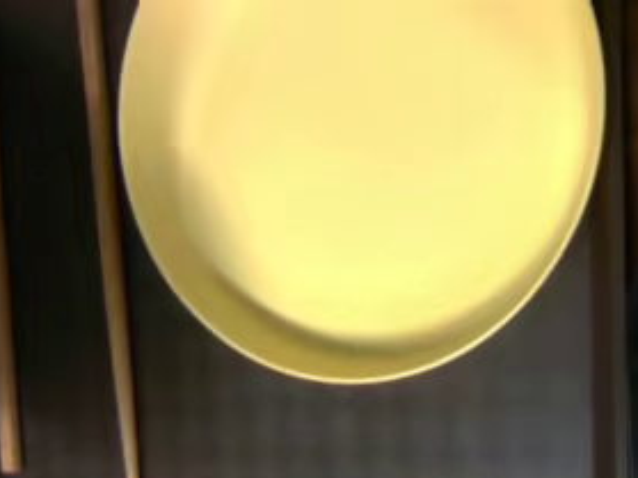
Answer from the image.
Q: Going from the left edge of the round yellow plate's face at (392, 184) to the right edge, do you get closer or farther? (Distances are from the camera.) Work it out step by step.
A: Normal (right, down, forward): [-0.53, -0.10, -0.84]
Result: Closer.
